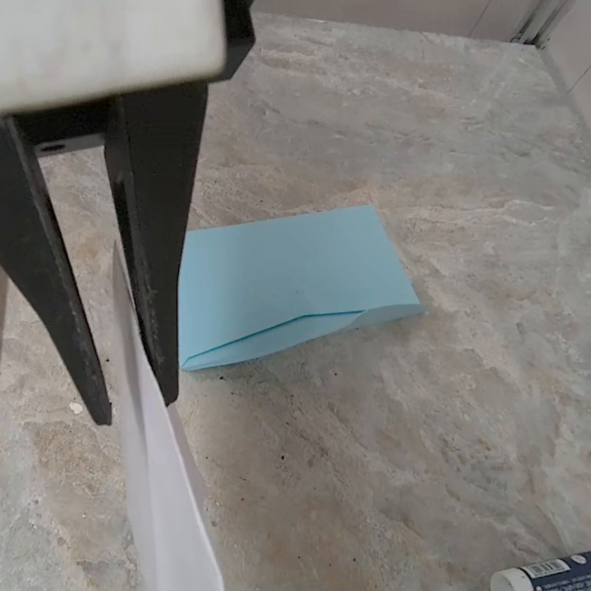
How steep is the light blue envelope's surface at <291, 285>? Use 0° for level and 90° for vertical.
1°.
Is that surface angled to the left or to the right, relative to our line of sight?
Right.
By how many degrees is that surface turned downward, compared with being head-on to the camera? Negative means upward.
-35
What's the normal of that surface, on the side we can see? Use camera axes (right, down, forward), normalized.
[0.31, -0.53, -0.79]
